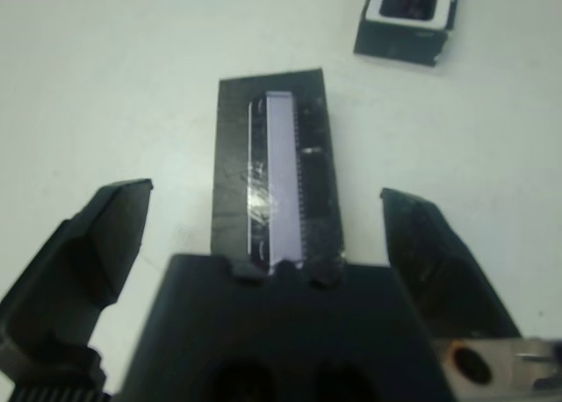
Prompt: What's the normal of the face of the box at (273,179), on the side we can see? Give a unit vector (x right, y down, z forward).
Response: x=-0.10, y=-0.39, z=-0.91

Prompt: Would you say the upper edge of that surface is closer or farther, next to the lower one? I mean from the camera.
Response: farther

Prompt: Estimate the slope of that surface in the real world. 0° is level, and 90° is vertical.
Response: 2 deg

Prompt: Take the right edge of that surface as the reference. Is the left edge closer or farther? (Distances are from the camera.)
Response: farther

